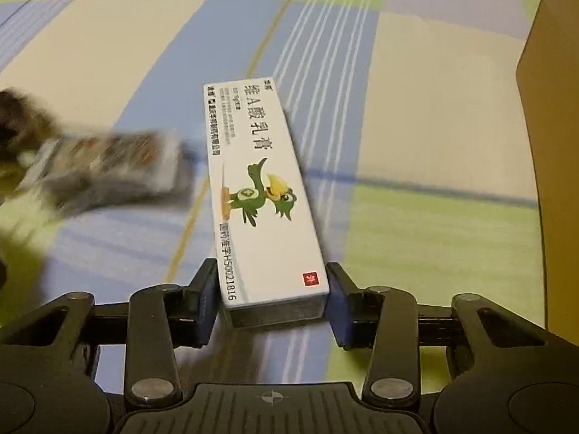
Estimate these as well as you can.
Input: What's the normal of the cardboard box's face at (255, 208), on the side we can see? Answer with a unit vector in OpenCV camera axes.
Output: [0.00, -0.55, -0.84]
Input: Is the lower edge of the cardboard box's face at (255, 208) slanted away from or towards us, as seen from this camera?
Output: towards
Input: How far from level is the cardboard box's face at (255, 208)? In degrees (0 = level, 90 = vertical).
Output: 3 degrees
